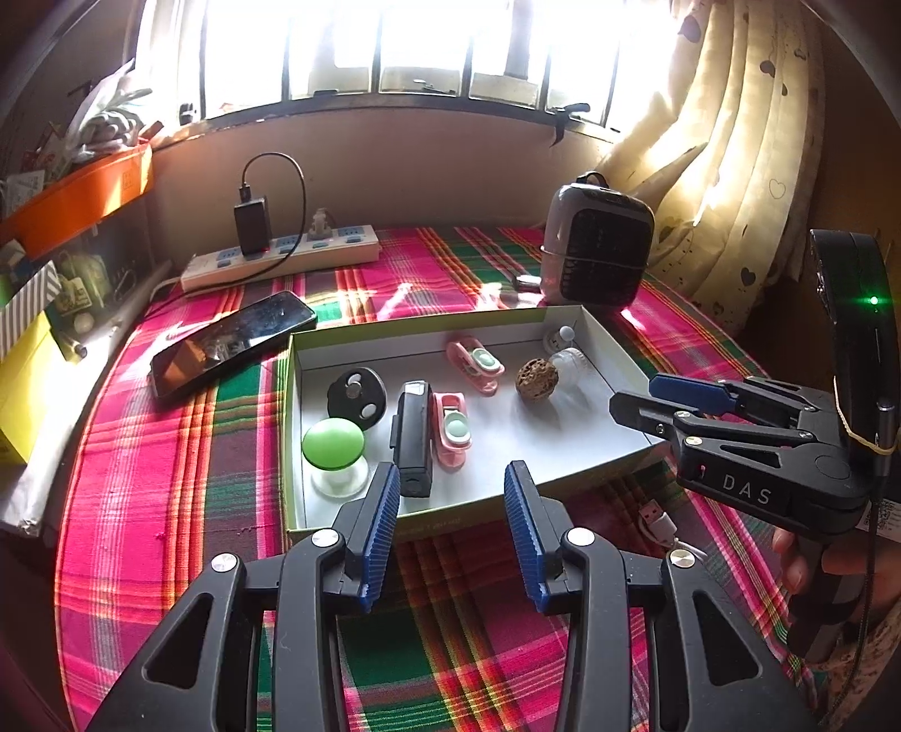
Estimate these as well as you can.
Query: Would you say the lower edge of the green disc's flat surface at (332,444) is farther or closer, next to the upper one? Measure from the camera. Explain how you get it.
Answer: Normal (right, down, forward): [0.14, -0.74, -0.66]
Result: Closer
